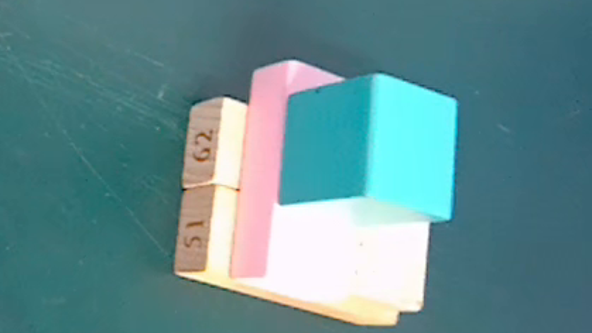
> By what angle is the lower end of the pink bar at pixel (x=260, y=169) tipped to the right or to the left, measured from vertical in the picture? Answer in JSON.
{"direction": "left", "degrees": 6}
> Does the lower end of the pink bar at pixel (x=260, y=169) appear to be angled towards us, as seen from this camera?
Yes.
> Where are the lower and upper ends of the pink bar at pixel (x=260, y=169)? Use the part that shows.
(x=248, y=280) and (x=273, y=58)
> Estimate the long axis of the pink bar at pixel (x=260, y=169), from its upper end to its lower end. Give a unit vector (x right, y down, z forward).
[-0.10, 0.97, -0.23]
